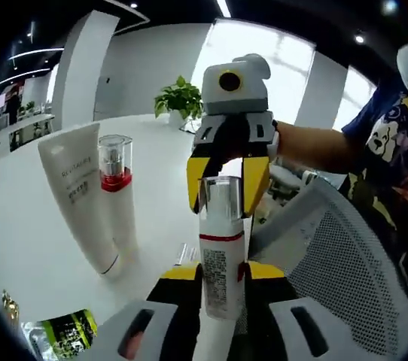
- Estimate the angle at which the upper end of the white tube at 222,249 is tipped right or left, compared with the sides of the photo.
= 2° left
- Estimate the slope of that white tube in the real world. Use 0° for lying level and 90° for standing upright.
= 54°
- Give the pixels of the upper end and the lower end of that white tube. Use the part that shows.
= 220,176 and 224,319
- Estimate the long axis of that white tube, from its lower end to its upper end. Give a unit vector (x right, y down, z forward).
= [-0.02, -0.99, 0.10]
